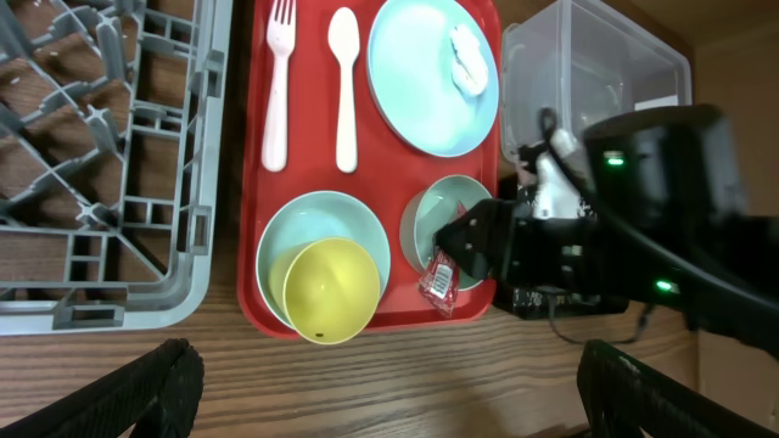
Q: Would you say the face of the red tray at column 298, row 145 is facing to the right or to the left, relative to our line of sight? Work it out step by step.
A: Normal (right, down, forward): [0.54, -0.04, -0.84]
Result: Right.
